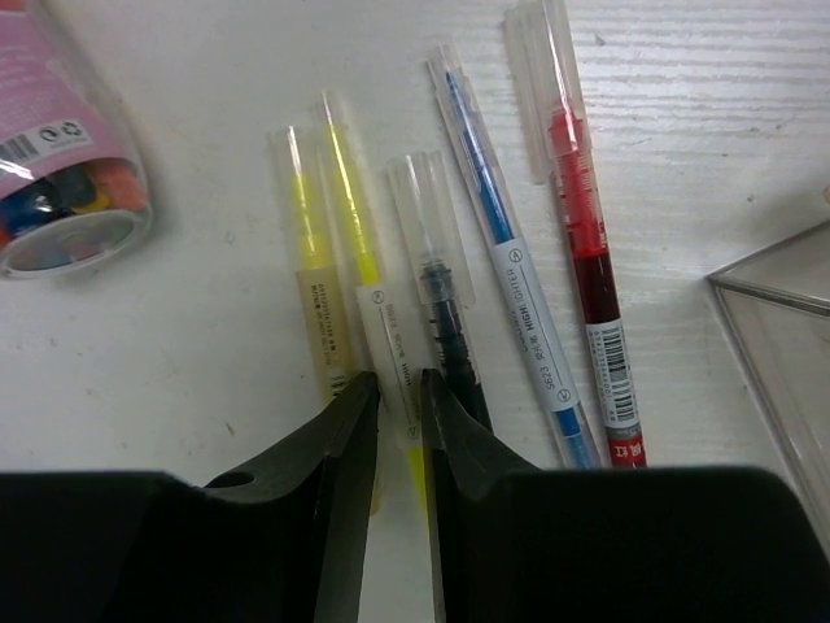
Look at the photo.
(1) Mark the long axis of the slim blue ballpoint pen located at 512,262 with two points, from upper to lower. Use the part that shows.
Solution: 437,48 and 584,470
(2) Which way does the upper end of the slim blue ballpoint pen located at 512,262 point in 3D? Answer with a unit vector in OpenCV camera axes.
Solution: [-0.35, -0.93, -0.09]
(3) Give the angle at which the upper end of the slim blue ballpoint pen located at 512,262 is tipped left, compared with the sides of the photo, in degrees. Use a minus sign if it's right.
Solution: 19
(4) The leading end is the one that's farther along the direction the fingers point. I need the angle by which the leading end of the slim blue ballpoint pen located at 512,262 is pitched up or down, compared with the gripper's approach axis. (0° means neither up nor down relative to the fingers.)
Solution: 46° up
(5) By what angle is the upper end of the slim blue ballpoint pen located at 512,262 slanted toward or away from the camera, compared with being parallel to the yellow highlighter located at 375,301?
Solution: 1° away from the camera
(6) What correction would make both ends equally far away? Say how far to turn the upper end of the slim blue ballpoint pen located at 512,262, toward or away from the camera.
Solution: turn it 5° away from the camera
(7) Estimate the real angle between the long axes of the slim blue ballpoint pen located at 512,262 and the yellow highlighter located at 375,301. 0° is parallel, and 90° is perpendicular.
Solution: 7°
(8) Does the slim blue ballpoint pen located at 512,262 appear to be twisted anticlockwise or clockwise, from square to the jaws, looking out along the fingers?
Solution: anticlockwise
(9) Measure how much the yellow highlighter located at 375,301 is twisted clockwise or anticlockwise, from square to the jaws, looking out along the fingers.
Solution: 17° anticlockwise
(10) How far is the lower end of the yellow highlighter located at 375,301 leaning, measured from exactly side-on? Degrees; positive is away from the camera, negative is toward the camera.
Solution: 7
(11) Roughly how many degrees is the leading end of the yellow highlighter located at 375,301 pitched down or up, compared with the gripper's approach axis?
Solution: 49° up
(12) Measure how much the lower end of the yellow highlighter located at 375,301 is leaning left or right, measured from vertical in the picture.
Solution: 14° right
